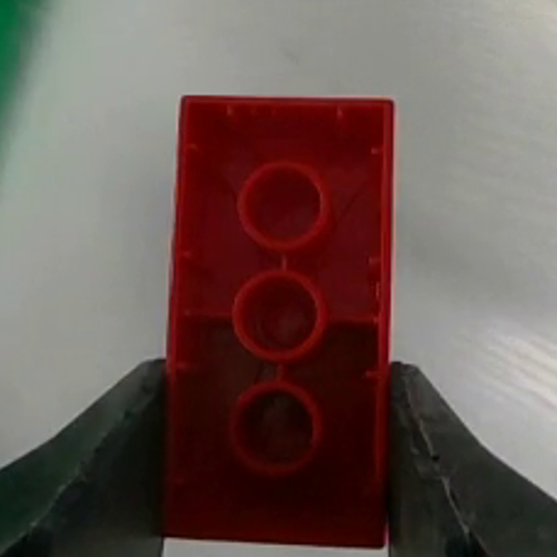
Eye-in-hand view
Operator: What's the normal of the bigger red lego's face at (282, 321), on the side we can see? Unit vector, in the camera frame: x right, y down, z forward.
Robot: [-0.11, -0.15, -0.98]
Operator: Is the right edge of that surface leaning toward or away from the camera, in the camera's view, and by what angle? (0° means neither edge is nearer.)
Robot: 6 degrees toward the camera
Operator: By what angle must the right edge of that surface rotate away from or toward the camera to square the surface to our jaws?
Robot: turn it 3 degrees away from the camera
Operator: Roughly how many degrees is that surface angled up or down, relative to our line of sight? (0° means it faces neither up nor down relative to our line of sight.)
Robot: 6 degrees up
